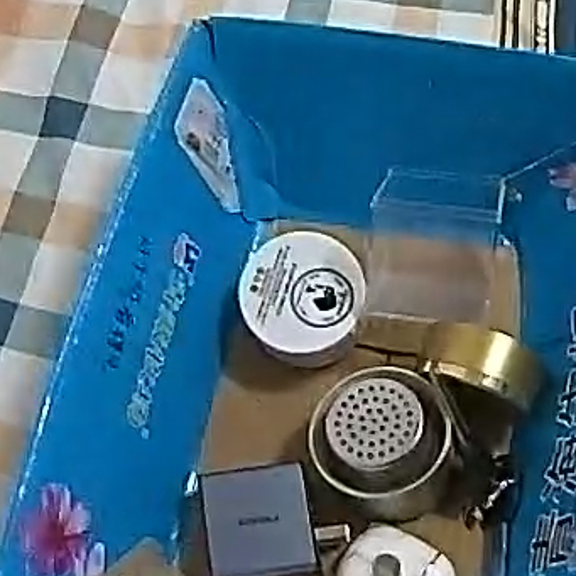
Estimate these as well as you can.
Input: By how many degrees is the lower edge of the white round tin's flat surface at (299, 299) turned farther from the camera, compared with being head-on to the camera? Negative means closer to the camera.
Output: -16
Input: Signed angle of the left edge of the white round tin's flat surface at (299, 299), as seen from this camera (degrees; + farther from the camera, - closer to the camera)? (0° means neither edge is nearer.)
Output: 6
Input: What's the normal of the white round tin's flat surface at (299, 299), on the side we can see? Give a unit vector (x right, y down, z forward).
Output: x=-0.11, y=-0.29, z=-0.95
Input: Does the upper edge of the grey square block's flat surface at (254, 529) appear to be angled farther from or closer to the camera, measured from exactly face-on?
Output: farther
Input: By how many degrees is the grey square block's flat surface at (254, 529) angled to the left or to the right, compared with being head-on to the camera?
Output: left by 7 deg
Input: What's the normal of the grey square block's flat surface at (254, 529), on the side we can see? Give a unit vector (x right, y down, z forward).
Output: x=-0.08, y=-0.44, z=-0.90
